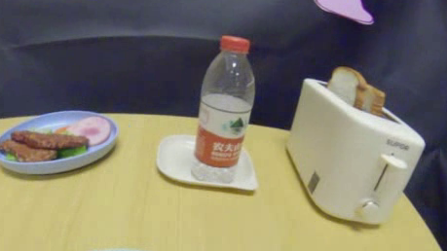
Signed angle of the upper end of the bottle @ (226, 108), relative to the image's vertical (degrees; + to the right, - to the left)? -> 10
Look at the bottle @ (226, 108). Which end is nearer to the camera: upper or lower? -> upper
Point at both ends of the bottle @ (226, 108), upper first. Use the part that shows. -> (235, 36) and (211, 182)
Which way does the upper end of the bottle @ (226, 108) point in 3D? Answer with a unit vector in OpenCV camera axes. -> (0.18, -0.93, -0.31)
